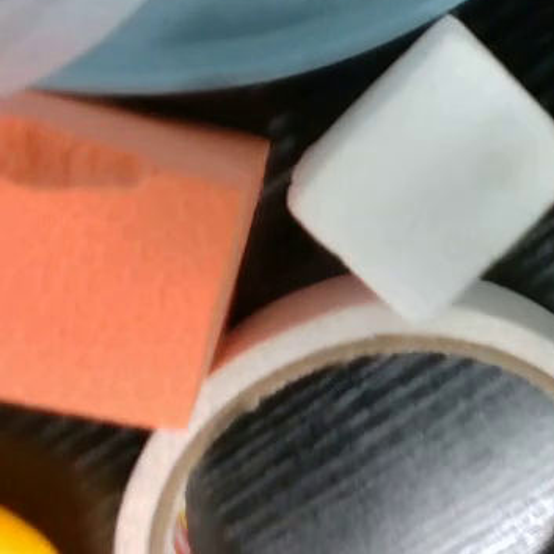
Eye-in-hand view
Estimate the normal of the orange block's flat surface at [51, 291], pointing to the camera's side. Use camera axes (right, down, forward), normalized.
x=-0.06, y=0.25, z=-0.97
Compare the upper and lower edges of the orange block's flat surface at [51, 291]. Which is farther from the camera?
lower
